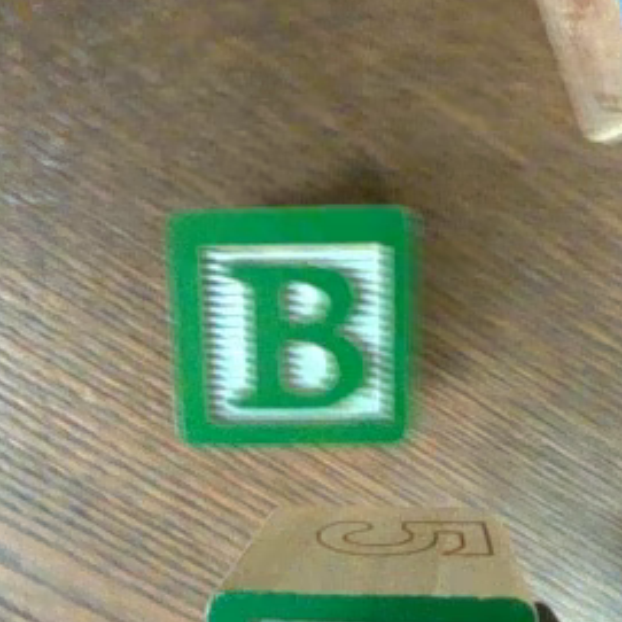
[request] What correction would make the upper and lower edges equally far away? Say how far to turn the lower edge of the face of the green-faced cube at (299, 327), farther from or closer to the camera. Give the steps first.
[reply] Normal (right, down, forward): x=-0.09, y=0.08, z=-0.99
Result: turn it closer to the camera by 6 deg
